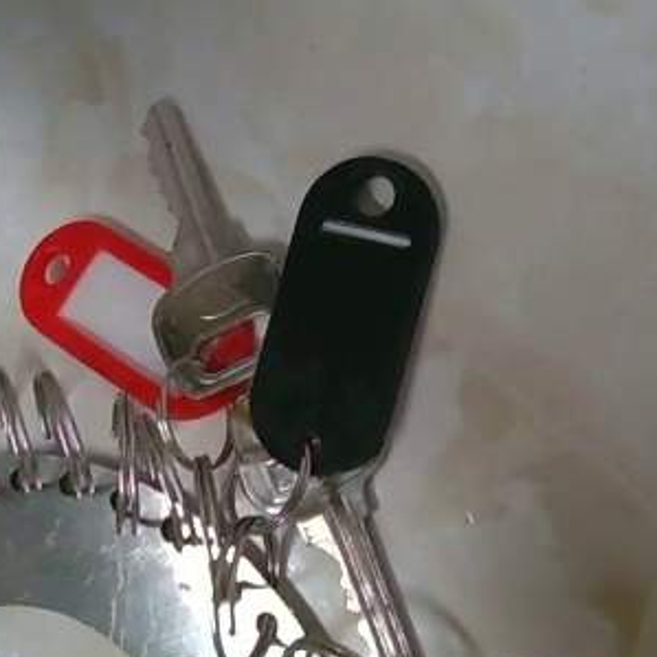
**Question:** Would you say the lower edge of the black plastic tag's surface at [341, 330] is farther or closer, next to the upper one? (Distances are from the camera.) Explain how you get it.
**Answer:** Normal (right, down, forward): x=-0.30, y=-0.15, z=-0.94
Result: Closer.

